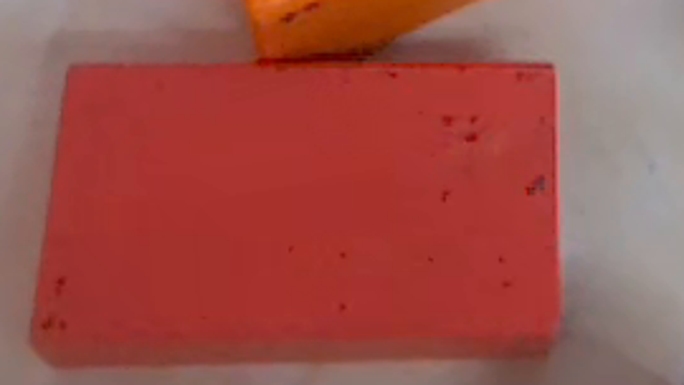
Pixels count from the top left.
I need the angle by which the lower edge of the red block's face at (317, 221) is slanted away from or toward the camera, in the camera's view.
8 degrees toward.
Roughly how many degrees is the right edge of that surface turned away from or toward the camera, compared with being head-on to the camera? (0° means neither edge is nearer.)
3 degrees toward.
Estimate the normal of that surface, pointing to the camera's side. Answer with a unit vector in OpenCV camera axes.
(-0.04, -0.15, -0.99)
